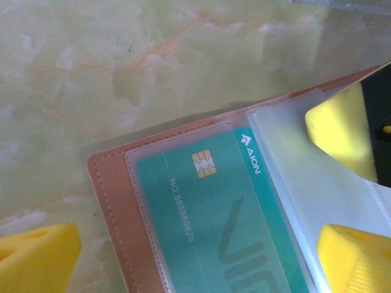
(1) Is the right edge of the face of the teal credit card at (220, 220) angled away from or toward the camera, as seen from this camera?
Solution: Away from the camera
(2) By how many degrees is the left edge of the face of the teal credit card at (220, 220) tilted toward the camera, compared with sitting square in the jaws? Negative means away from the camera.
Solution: 8
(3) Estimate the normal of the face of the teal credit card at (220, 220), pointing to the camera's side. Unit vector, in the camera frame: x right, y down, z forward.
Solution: x=0.12, y=-0.14, z=-0.98
